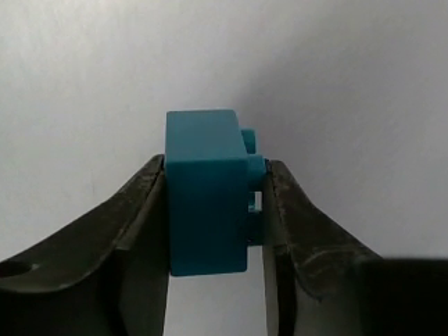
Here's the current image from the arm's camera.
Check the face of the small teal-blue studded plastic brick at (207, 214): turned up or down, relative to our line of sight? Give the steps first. Normal (right, down, forward): x=0.04, y=0.44, z=-0.90
Result: Down.
